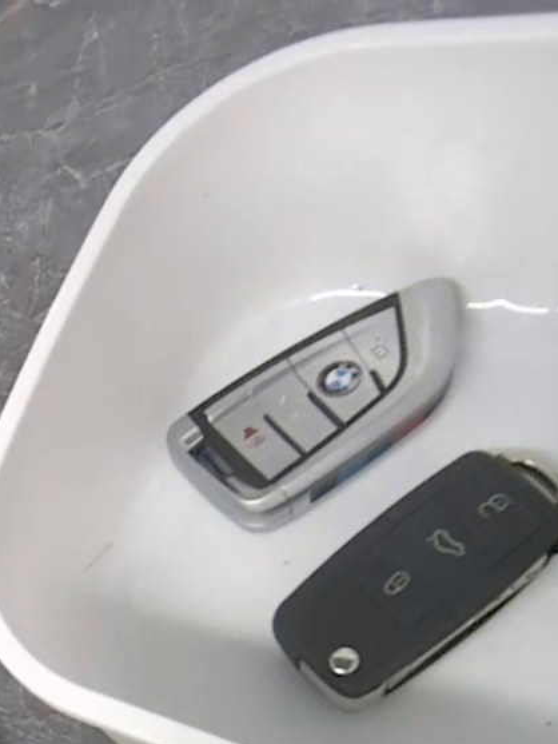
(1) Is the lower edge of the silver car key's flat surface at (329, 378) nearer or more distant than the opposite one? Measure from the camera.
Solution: Nearer.
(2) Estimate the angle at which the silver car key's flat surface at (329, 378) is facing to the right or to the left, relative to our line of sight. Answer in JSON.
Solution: {"direction": "left", "degrees": 5}
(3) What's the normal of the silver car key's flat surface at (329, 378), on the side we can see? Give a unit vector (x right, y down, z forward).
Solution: x=-0.10, y=-0.64, z=-0.76
